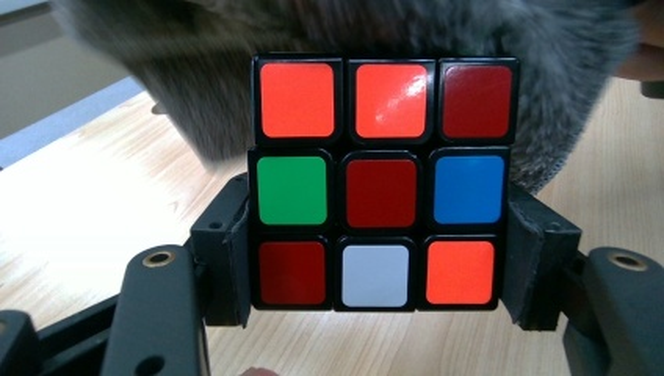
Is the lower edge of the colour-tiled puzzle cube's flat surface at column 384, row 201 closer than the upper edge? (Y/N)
N
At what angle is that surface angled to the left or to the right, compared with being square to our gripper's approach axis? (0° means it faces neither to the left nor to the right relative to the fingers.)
left by 2°
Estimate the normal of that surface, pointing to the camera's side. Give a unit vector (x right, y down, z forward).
x=-0.03, y=0.15, z=-0.99
